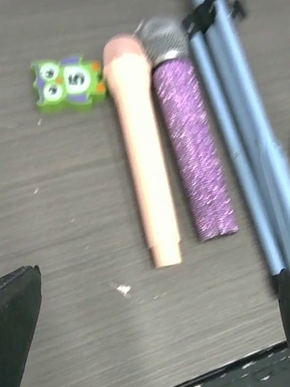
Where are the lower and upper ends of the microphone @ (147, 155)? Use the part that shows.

(170, 265) and (122, 35)

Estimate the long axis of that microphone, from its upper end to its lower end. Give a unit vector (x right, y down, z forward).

(0.20, 0.96, -0.19)

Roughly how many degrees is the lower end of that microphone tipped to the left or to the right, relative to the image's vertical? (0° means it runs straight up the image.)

right by 12 deg

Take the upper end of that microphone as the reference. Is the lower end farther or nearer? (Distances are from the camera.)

nearer

